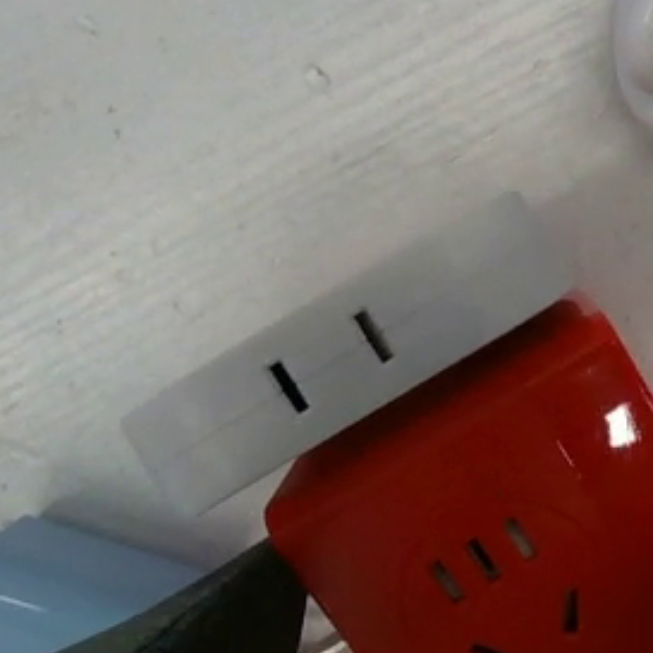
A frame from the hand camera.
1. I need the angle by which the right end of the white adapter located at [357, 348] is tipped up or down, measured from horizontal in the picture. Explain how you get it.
Ends: right [552, 232]; left [146, 475]
Result: Up by 31 degrees
